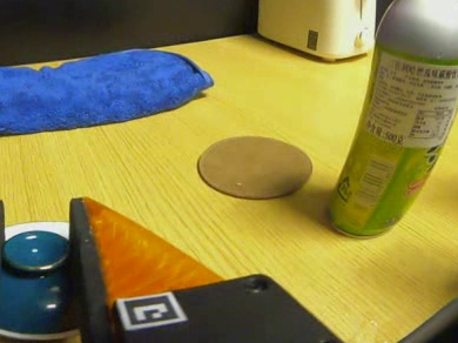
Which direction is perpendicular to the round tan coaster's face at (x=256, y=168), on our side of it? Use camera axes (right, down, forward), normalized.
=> [0.13, -0.80, -0.58]
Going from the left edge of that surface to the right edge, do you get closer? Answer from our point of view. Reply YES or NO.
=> NO
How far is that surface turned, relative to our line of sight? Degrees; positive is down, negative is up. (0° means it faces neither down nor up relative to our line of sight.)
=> -55
